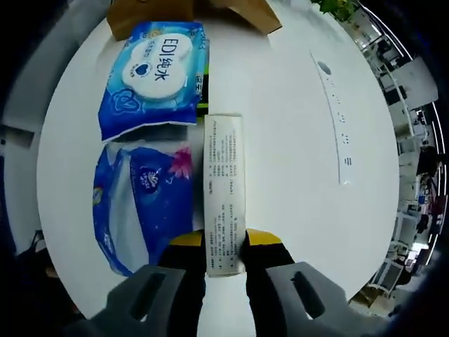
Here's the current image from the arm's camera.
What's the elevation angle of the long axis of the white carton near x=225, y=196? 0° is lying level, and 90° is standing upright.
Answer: 2 degrees
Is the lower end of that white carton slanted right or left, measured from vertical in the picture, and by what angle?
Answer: Left by 1 degree
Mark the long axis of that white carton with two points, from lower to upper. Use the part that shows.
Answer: x=224, y=277 and x=226, y=114
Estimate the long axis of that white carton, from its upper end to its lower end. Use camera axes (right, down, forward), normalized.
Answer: (-0.01, 0.99, -0.11)
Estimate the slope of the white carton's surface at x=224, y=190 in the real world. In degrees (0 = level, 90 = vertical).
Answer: 5 degrees
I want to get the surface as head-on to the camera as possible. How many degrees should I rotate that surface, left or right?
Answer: Turn it left by 5 degrees
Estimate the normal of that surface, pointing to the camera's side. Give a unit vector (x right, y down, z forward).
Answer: (0.08, -0.07, -0.99)
